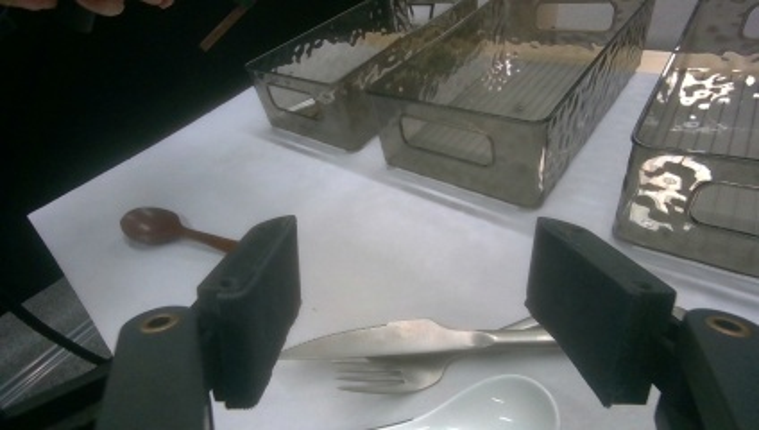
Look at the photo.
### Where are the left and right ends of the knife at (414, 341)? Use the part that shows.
(280, 347) and (553, 333)

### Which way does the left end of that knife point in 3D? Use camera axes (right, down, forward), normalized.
[-0.99, 0.09, 0.12]

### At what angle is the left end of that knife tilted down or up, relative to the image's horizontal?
down by 3°

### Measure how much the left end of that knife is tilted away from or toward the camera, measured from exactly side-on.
away by 4°

